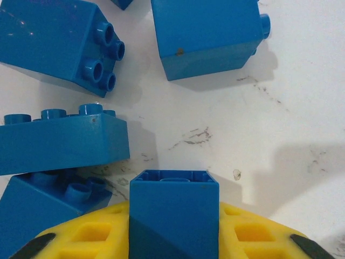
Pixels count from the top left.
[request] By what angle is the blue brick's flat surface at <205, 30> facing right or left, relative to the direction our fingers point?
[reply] 3 degrees left
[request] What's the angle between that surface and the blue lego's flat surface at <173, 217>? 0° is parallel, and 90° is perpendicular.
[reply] 2 degrees
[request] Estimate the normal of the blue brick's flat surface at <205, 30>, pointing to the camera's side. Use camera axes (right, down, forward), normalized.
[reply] x=-0.06, y=-0.04, z=-1.00
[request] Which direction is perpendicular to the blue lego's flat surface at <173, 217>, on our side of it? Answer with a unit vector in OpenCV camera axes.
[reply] x=-0.03, y=-0.03, z=-1.00
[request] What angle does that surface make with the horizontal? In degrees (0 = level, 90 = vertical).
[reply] 3 degrees
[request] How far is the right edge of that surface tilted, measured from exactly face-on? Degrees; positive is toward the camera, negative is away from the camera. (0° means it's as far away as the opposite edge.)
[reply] 1
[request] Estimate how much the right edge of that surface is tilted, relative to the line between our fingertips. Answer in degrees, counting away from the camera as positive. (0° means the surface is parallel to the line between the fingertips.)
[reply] -1
